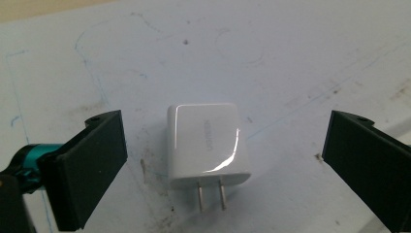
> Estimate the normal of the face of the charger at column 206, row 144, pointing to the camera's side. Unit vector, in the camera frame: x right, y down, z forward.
(0.10, -0.51, -0.85)
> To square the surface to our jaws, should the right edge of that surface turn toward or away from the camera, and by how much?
turn it 6 deg toward the camera
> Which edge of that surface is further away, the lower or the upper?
upper
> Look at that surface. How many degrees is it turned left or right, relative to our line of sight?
7 deg right
